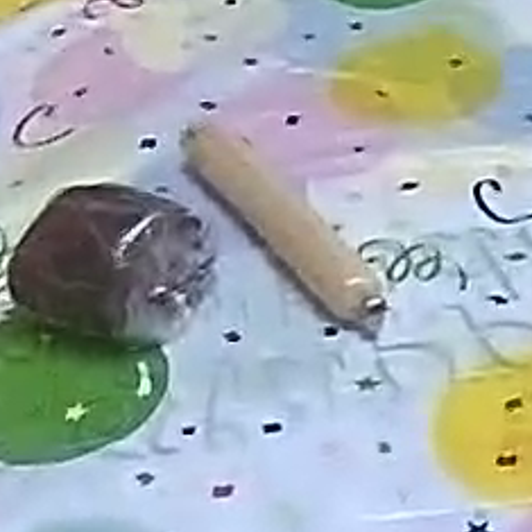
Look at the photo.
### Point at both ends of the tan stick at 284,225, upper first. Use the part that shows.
190,126 and 378,326

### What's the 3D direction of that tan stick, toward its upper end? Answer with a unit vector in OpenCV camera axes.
(-0.46, -0.54, 0.70)

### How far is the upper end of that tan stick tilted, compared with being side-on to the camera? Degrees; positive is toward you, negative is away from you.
-46

